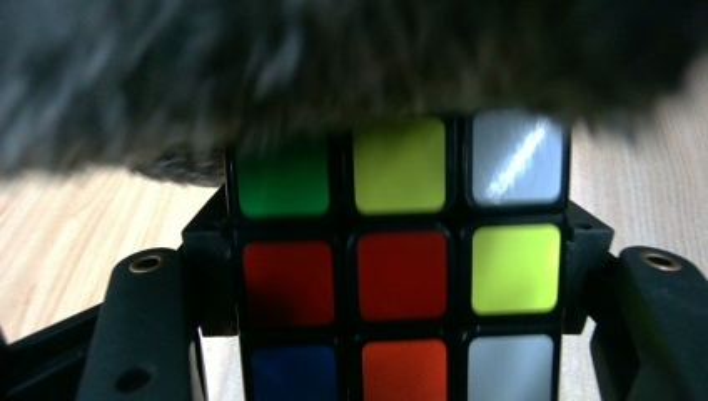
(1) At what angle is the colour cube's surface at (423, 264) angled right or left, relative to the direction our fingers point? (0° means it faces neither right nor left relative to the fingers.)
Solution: 2° left
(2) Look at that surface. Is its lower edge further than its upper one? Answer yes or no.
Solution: yes
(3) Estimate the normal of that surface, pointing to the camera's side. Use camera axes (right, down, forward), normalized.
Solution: x=-0.04, y=0.13, z=-0.99
